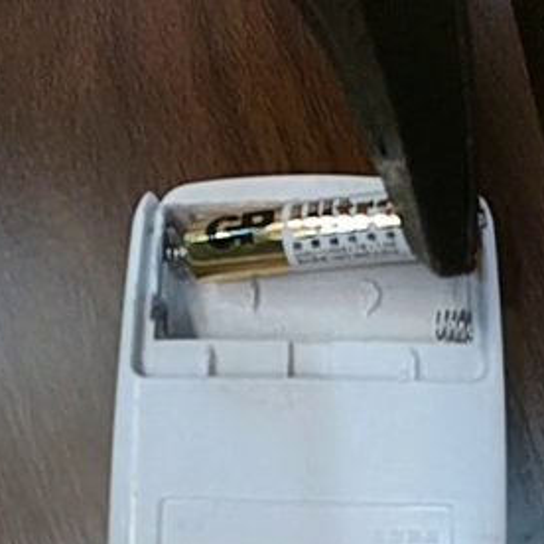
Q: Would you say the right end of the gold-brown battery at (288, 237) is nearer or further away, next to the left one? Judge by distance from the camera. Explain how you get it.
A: Ends: right (411, 229); left (166, 250)
Axis, left to right (right, down, forward): (0.98, -0.08, -0.20)
Result: Nearer
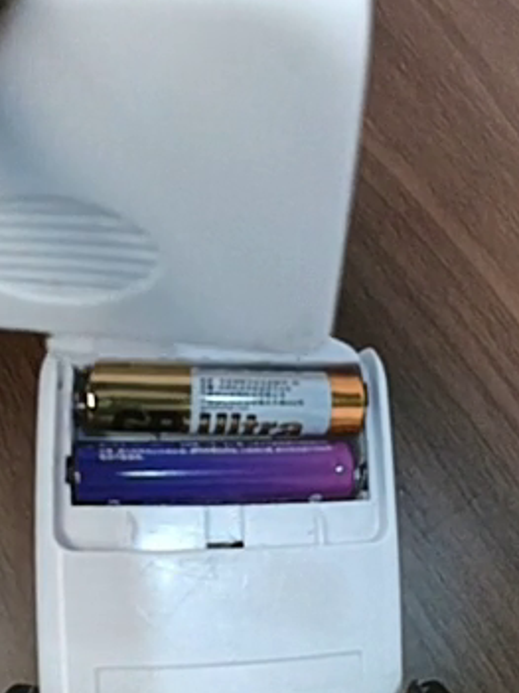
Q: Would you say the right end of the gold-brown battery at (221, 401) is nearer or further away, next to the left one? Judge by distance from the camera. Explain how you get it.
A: Ends: right (366, 404); left (75, 396)
Axis, left to right (right, down, forward): (0.98, 0.04, 0.21)
Result: Further away
